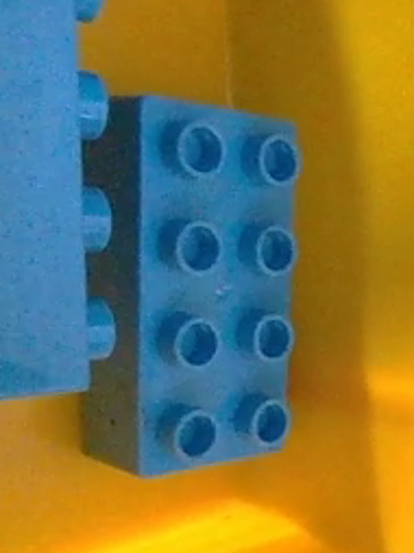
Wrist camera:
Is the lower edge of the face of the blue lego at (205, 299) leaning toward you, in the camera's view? Nope.
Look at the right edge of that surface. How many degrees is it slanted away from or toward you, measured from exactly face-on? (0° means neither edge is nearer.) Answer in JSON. {"direction": "away", "degrees": 34}
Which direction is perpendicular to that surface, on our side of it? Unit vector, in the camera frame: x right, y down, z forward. [0.56, 0.12, -0.82]
